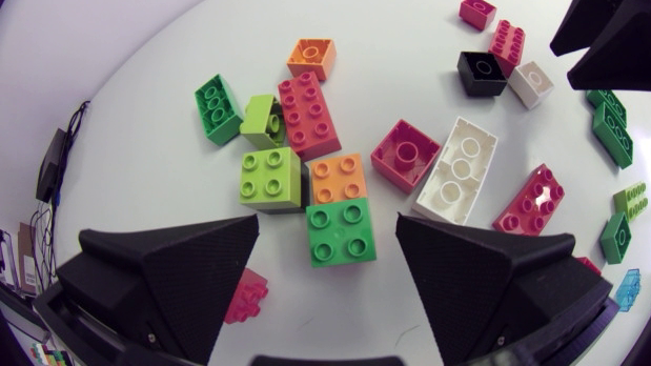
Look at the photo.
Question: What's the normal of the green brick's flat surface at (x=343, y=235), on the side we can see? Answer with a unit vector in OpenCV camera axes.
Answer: (-0.24, -0.27, -0.93)

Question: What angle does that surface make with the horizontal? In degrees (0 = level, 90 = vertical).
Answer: 1°

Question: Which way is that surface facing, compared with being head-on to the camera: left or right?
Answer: left

